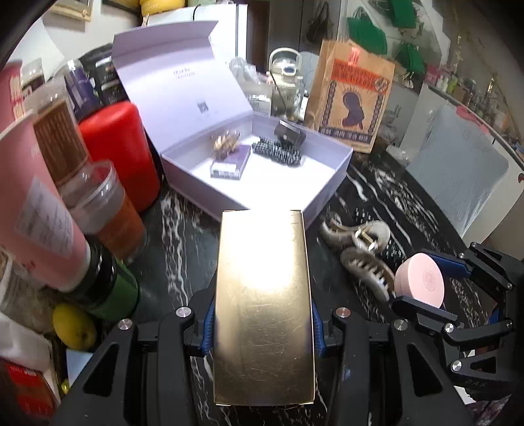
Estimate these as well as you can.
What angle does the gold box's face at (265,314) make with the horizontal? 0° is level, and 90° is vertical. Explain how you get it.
Normal (right, down, forward): x=0.01, y=-0.53, z=-0.85
Up: x=0.05, y=-0.66, z=-0.75
Result: 10 deg
